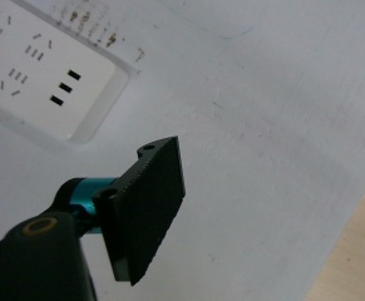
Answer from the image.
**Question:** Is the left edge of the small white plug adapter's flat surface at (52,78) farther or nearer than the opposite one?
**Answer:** Farther.

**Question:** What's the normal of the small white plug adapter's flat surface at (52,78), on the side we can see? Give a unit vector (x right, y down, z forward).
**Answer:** (-0.22, -0.05, -0.97)

